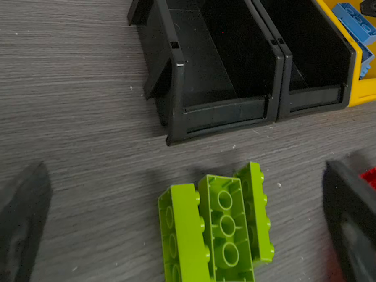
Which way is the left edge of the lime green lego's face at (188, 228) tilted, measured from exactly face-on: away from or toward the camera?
toward

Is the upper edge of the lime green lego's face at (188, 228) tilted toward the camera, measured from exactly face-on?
no

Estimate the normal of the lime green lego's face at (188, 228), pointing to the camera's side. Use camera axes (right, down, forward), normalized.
[0.36, -0.40, -0.85]

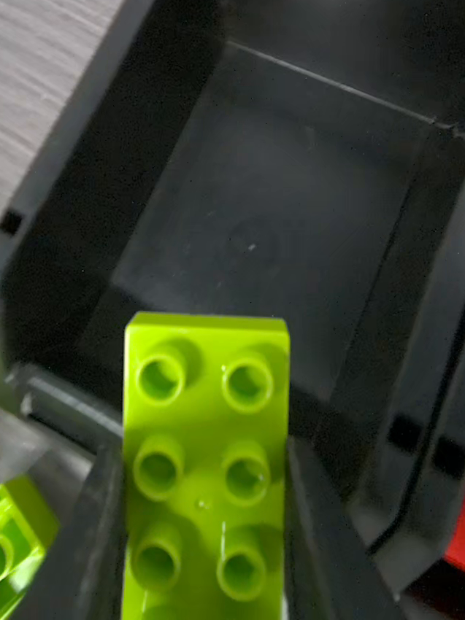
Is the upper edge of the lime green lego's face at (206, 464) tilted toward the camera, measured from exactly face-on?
yes

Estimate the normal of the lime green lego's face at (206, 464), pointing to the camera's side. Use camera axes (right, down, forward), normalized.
[0.03, 0.13, -0.99]

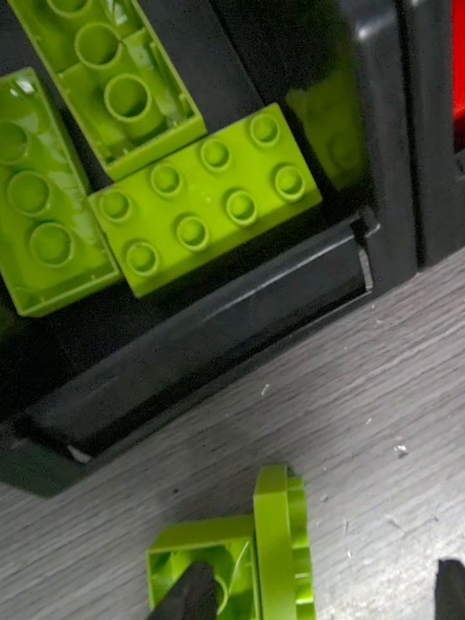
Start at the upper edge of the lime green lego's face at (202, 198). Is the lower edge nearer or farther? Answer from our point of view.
nearer

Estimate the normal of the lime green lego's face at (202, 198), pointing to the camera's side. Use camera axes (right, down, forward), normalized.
[-0.12, -0.09, -0.99]

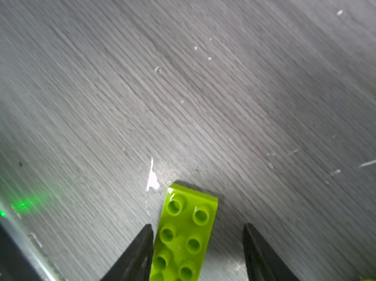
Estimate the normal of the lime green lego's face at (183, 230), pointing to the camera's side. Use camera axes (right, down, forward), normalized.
[-0.19, -0.01, -0.98]

